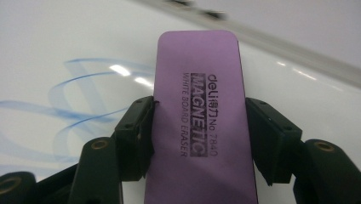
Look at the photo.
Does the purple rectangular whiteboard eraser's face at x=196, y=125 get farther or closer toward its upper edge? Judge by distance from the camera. Farther
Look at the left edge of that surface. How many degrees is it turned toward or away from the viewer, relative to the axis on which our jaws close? 4 deg away
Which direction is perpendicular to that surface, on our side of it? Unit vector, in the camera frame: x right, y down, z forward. [-0.06, -0.34, -0.94]
